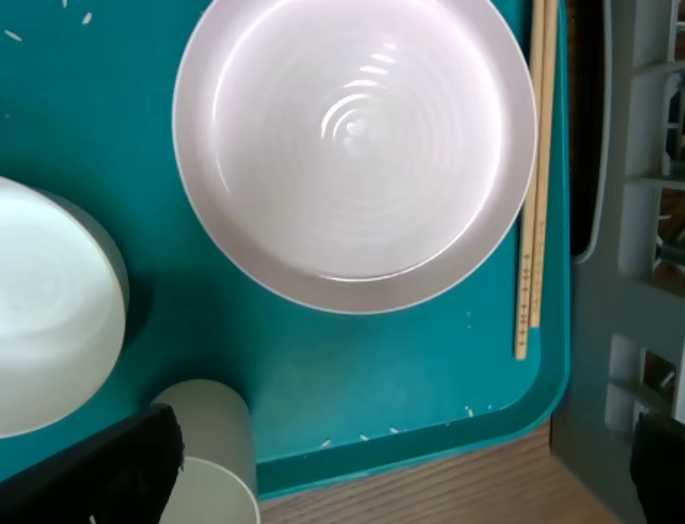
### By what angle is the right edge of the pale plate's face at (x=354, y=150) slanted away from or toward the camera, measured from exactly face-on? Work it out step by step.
Normal (right, down, forward): [0.11, 0.24, -0.96]
Result: 8° away.

